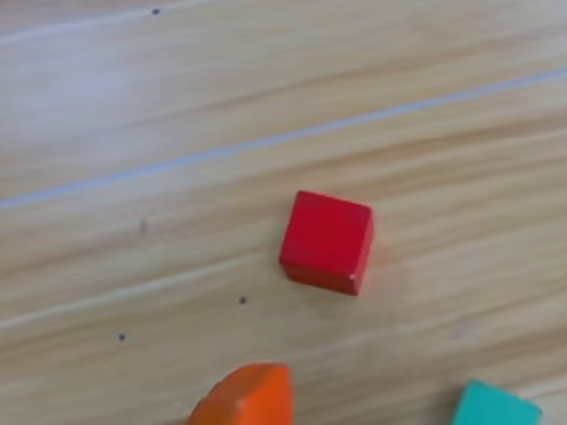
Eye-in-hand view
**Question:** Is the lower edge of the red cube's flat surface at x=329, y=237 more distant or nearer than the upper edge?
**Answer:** Nearer.

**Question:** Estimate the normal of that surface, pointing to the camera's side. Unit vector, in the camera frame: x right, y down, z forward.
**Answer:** (-0.14, -0.36, -0.92)

